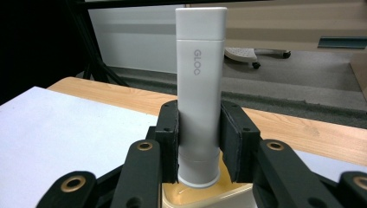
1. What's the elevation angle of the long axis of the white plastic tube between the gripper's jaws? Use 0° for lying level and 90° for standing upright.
73 degrees
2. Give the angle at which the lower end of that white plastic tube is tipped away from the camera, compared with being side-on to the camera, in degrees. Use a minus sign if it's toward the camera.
22
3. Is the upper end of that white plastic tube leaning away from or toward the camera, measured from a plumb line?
away
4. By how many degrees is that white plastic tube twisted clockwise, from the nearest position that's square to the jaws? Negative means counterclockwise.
-2
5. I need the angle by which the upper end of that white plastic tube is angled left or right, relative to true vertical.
right by 2 degrees
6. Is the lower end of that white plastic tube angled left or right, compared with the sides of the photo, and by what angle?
0 degrees
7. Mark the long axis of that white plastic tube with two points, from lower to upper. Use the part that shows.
(200, 187) and (200, 7)
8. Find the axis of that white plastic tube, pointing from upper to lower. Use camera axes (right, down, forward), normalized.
x=0.03, y=0.95, z=0.32
